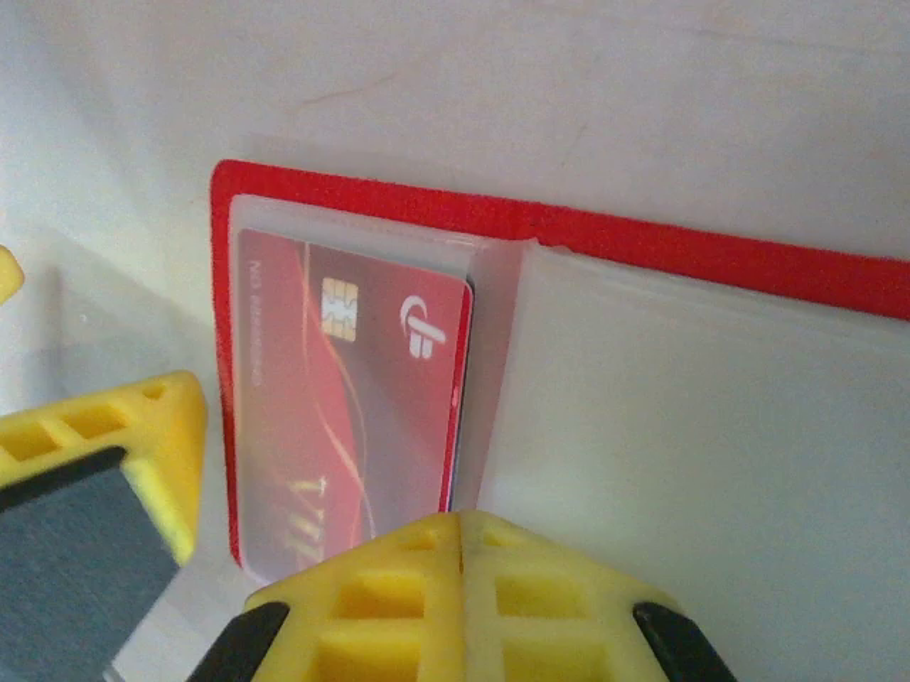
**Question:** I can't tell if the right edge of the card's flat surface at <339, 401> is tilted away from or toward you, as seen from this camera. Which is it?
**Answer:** toward me

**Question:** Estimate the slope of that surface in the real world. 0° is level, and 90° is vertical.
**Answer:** 1°

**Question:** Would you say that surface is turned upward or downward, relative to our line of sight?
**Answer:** downward

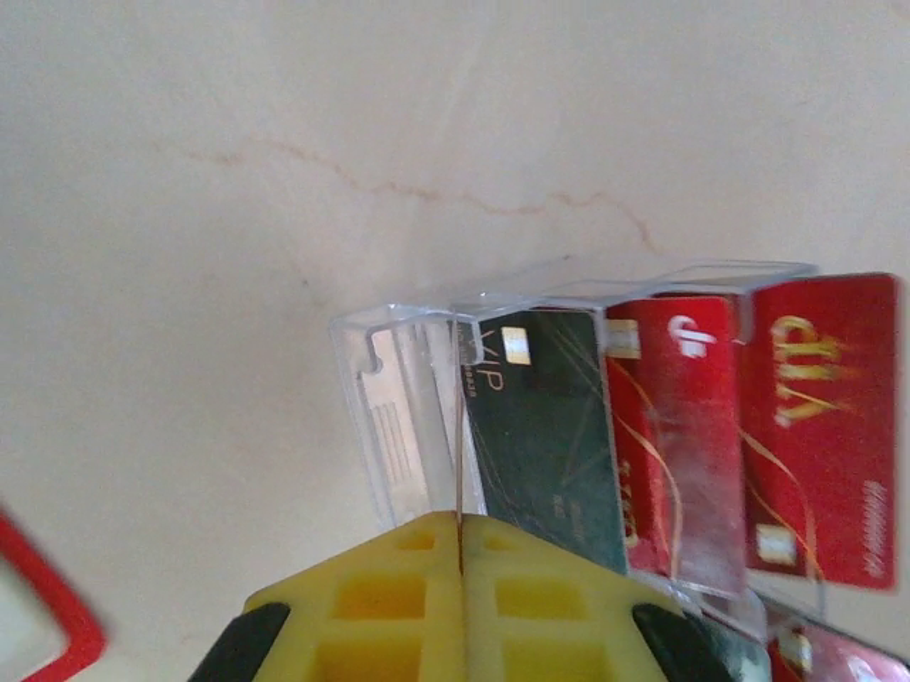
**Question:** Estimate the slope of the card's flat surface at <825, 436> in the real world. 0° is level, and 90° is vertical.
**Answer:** 42°

